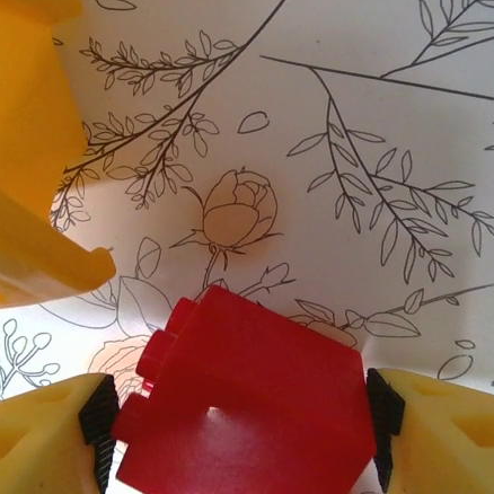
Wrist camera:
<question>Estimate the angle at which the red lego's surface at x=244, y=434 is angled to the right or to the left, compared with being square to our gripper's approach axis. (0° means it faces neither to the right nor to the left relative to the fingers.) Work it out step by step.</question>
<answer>Normal (right, down, forward): (-0.12, 0.26, -0.96)
Fingers: (-0.03, -0.47, 0.88)
Result: Left by 9°.</answer>
